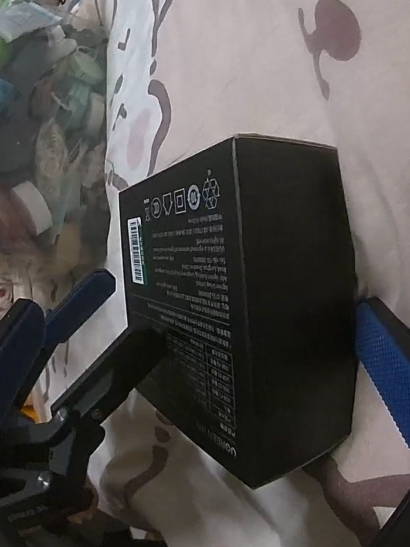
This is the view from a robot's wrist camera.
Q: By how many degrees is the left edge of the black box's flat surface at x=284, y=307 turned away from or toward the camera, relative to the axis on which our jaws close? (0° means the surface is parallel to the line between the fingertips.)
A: 20° toward the camera.
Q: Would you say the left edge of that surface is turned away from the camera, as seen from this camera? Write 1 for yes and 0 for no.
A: 0
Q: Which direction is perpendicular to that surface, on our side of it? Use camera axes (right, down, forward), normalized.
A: [0.36, 0.05, -0.93]
